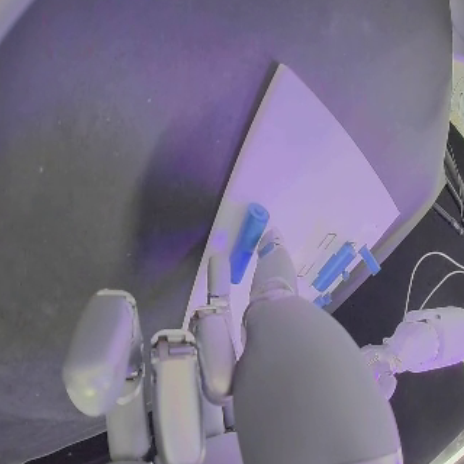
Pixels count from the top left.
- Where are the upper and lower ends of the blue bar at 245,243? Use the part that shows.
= 259,205 and 231,282
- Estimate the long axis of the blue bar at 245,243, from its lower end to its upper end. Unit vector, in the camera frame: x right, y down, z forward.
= x=0.28, y=-0.76, z=-0.58
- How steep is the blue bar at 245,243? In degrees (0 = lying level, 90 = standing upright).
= 3 deg
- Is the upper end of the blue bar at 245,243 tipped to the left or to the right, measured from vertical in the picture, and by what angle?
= Right by 20 deg
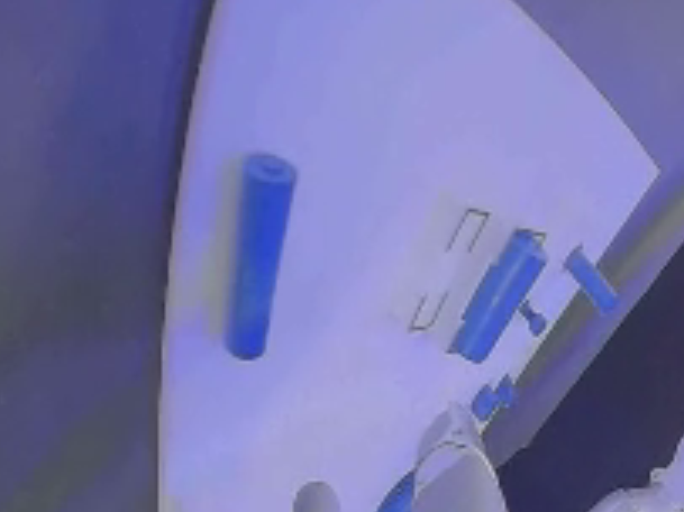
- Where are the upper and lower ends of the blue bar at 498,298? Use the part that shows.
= 535,236 and 462,359
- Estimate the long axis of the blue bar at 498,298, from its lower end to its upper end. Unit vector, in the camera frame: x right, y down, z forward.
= x=0.35, y=-0.83, z=-0.44
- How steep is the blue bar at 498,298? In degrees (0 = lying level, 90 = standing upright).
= 1 deg
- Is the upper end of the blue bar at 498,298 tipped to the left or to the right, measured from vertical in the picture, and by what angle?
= Right by 31 deg
